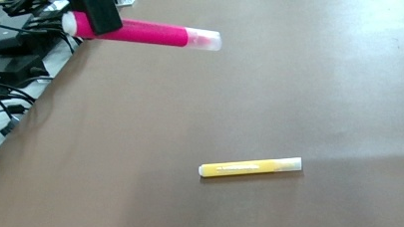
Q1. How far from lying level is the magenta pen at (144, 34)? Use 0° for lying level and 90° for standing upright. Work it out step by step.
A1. Ends: right (221, 39); left (62, 28)
Axis, left to right (right, down, forward): (0.83, -0.05, 0.56)
Up: (-0.18, -0.86, -0.48)
Result: 22 deg

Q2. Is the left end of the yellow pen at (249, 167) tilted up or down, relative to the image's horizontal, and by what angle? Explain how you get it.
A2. Ends: left (198, 171); right (301, 163)
Result: down by 4 deg

